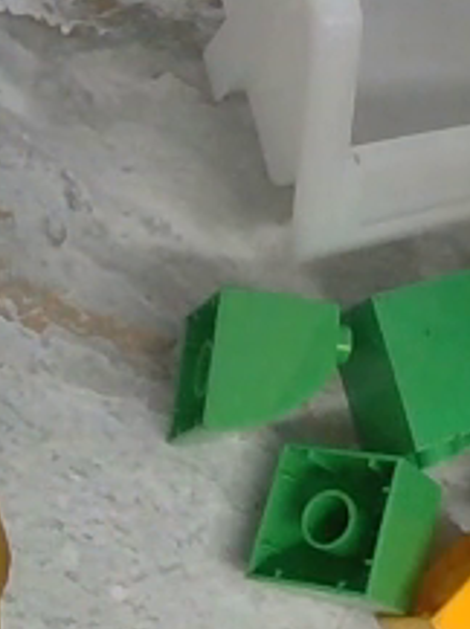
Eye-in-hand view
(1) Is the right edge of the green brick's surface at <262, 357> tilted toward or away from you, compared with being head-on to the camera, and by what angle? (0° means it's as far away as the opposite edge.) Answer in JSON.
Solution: {"direction": "away", "degrees": 17}
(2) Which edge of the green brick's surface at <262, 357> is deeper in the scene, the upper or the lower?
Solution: upper
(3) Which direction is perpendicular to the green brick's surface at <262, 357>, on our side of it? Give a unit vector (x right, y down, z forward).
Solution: [0.28, -0.17, -0.95]
